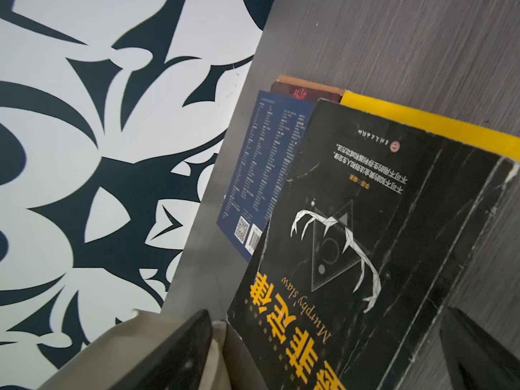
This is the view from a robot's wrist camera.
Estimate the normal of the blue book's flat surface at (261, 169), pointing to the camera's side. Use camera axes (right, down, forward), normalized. [-0.84, -0.11, -0.53]
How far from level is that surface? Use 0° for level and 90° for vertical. 6 degrees
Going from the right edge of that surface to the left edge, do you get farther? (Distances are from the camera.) yes
